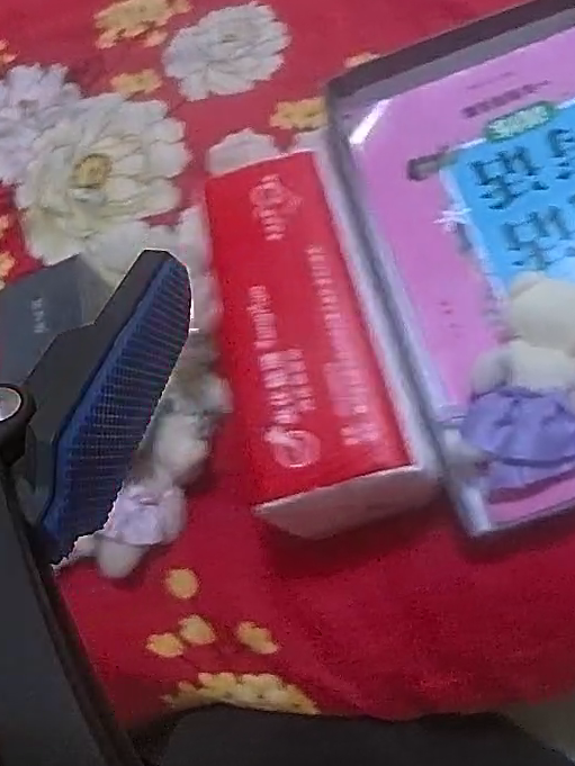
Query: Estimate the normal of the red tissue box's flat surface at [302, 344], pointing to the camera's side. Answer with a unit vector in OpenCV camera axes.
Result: [-0.28, -0.32, -0.90]
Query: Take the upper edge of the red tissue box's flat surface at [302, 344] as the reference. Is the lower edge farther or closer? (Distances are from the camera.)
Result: closer
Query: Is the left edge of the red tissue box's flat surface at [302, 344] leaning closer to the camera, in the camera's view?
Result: no
